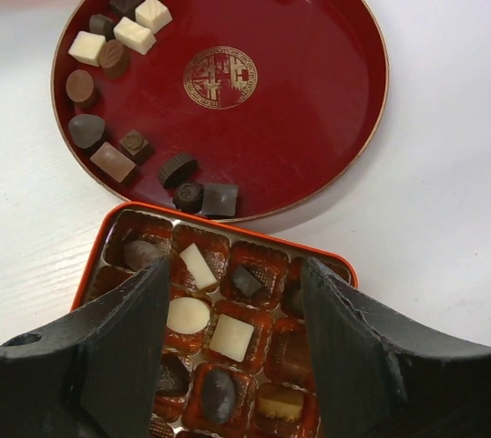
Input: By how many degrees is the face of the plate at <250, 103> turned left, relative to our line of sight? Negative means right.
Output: -1
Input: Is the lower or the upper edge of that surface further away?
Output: upper
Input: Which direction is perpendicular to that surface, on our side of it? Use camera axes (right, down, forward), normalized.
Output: (0.00, -0.29, -0.96)
